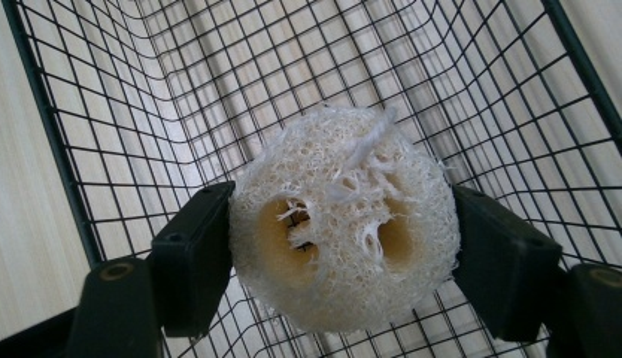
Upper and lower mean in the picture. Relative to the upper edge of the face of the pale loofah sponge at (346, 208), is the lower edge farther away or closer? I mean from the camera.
Farther away.
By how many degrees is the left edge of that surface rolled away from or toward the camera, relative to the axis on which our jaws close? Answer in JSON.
{"direction": "away", "degrees": 6}
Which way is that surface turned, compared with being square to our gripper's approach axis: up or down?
Up.
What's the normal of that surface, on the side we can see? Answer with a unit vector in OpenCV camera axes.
x=-0.08, y=0.17, z=-0.98
